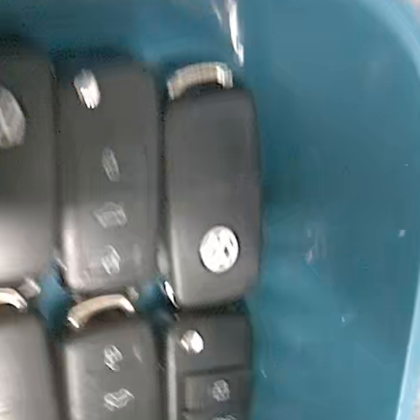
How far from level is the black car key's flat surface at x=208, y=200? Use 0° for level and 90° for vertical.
3°

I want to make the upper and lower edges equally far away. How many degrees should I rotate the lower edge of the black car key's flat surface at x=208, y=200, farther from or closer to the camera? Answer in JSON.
{"turn": "closer", "degrees": 7}

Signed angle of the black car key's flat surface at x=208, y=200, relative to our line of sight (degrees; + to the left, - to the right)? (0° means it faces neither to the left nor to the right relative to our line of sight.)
-30

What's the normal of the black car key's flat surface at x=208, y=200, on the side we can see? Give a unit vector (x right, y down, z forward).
(0.50, 0.11, -0.86)

